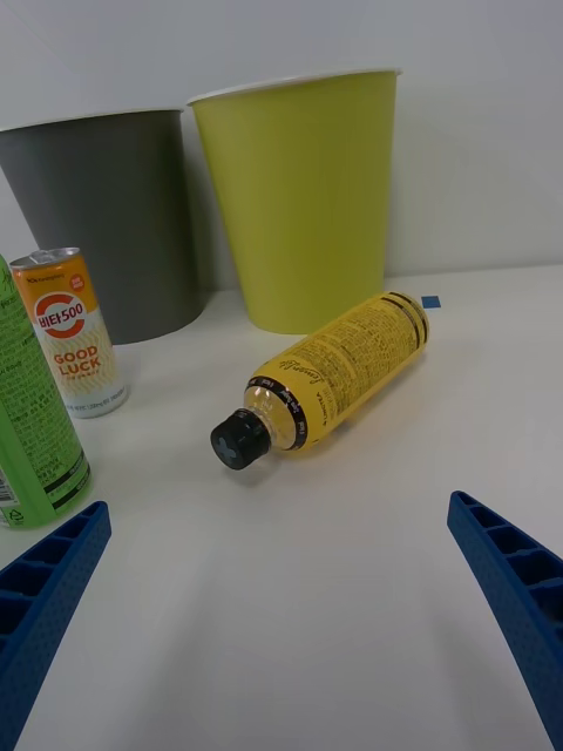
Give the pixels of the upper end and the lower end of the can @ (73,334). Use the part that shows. (43,249) and (101,414)
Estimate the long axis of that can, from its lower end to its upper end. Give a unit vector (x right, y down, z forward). x=-0.12, y=-0.87, z=-0.47
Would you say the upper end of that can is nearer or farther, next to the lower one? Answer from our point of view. Nearer
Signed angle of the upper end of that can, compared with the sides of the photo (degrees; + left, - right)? 20
